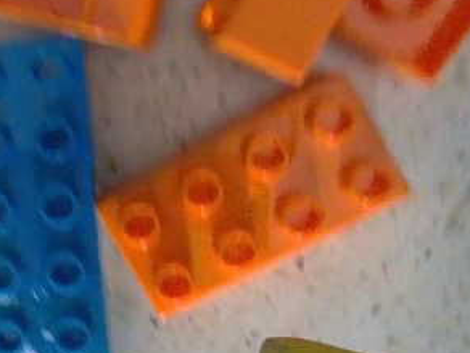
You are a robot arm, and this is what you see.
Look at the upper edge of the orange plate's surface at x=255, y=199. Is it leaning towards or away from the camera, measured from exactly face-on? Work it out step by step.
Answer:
Normal (right, down, forward): [0.13, 0.13, -0.98]
Result: towards
